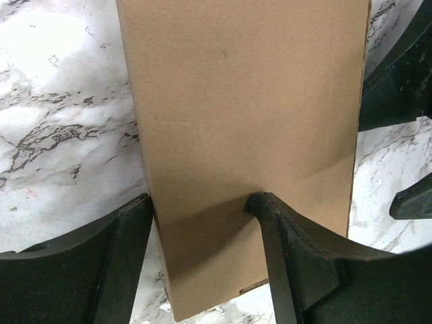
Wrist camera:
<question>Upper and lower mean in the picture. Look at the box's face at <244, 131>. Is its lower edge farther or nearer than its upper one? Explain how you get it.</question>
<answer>Normal (right, down, forward): (0.41, 0.26, -0.87)
Result: Farther.</answer>
